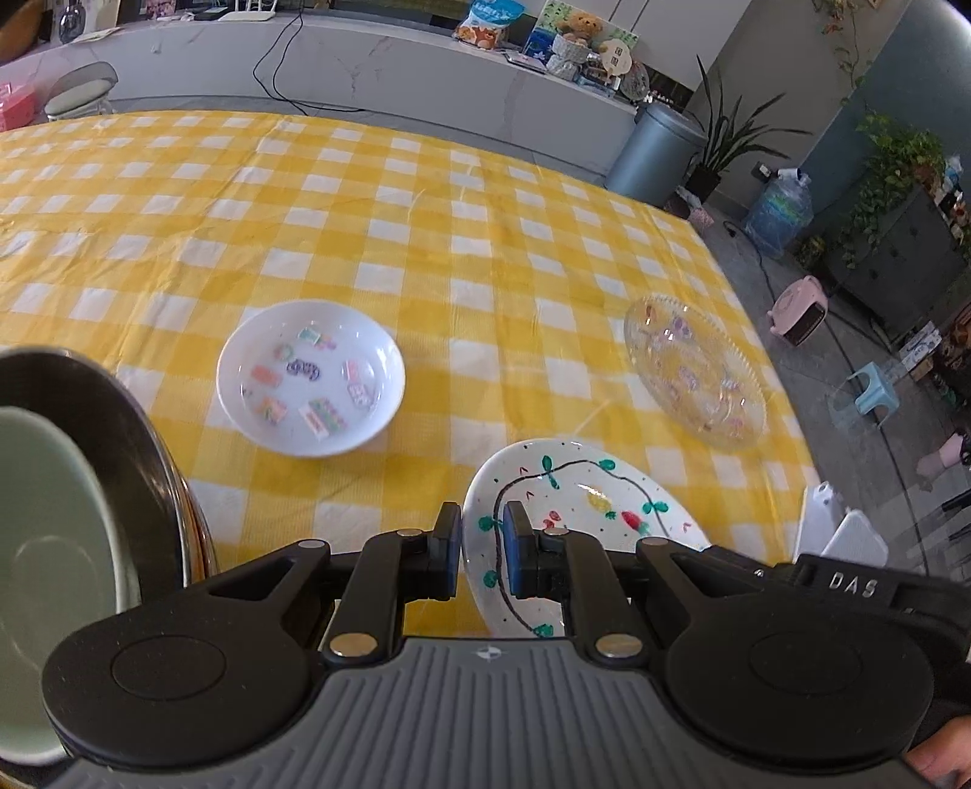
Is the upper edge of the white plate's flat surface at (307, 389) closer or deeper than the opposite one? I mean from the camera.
deeper
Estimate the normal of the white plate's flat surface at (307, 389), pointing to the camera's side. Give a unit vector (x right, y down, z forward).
[0.32, -0.54, -0.78]
